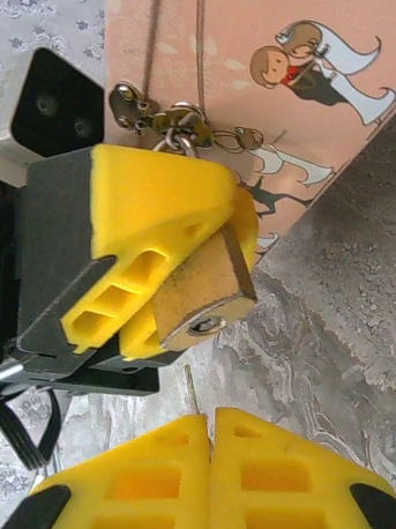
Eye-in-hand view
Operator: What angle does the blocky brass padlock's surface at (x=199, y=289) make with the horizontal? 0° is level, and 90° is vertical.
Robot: 24°
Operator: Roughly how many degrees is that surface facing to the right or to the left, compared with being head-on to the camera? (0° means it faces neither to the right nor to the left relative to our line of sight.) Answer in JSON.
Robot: {"direction": "left", "degrees": 38}
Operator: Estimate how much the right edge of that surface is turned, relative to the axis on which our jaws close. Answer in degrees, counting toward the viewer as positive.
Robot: 35
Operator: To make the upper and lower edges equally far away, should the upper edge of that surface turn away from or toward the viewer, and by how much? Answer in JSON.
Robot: {"turn": "toward", "degrees": 20}
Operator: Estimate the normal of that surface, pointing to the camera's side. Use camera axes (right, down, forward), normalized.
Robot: (-0.59, -0.31, -0.74)
